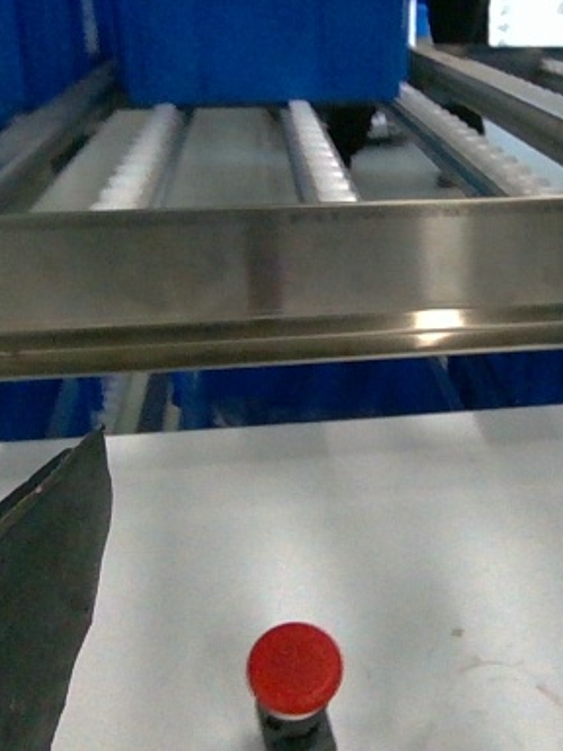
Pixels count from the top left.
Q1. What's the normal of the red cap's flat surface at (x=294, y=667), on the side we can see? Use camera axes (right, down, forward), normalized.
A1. (0.00, -0.71, -0.70)

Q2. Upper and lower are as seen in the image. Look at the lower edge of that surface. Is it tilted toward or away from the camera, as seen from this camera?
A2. Toward

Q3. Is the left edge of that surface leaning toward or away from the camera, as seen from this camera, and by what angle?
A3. 0 deg

